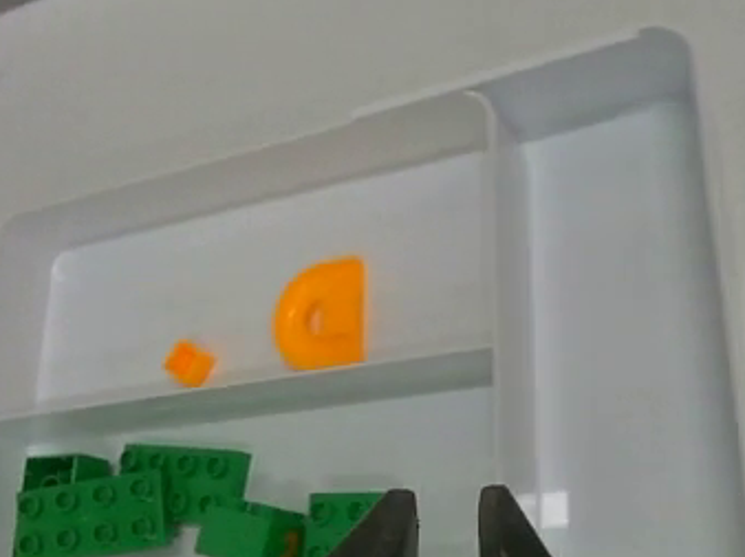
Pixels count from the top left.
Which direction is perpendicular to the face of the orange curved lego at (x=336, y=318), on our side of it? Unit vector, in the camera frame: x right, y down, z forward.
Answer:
x=-0.41, y=-0.35, z=-0.84
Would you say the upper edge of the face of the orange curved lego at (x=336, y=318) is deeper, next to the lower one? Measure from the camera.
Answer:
yes
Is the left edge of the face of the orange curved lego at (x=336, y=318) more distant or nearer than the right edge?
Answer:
more distant
